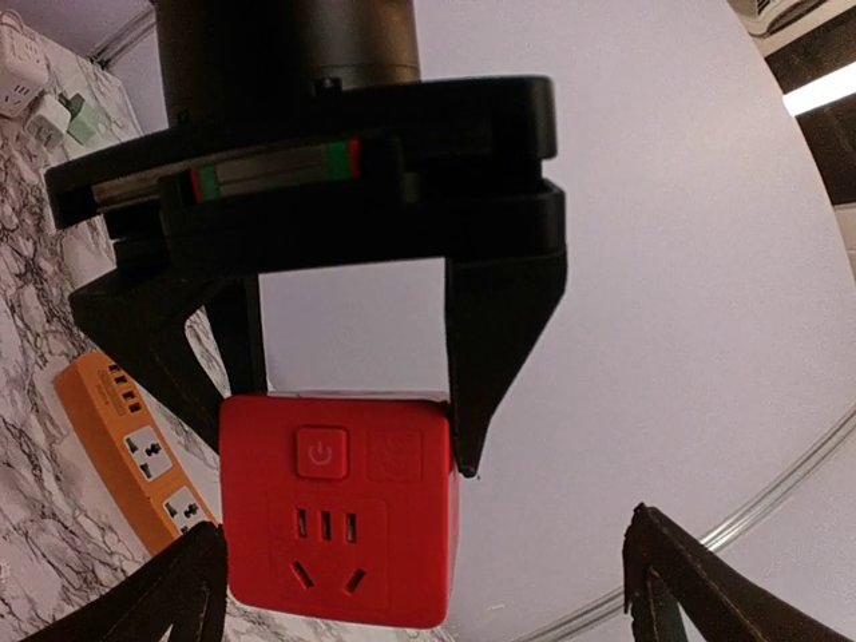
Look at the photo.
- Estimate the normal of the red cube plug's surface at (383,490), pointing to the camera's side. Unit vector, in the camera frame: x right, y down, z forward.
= [-0.05, -0.14, -0.99]
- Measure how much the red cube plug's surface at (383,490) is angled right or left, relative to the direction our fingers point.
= 5° left
